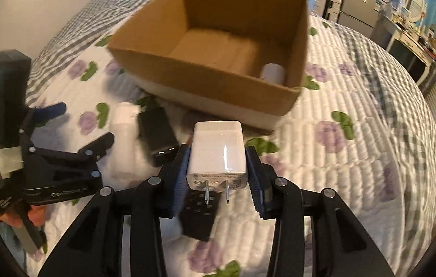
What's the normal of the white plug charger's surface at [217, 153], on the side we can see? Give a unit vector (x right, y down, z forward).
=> x=-0.05, y=-0.71, z=-0.70
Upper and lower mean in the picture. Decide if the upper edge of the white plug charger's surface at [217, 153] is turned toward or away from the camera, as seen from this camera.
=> away
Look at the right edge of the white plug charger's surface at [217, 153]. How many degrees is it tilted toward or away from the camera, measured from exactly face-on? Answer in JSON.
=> {"direction": "toward", "degrees": 4}
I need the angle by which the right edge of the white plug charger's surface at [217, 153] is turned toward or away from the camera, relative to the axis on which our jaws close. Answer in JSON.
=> {"direction": "toward", "degrees": 3}
